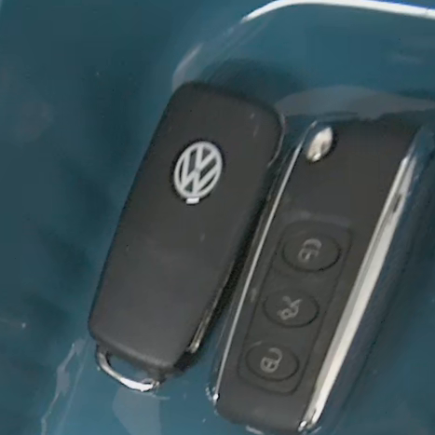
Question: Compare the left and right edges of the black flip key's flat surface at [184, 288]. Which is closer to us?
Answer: Right

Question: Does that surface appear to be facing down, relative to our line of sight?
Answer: Nope

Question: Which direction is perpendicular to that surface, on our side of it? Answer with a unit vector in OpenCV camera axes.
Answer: [-0.24, -0.23, -0.94]

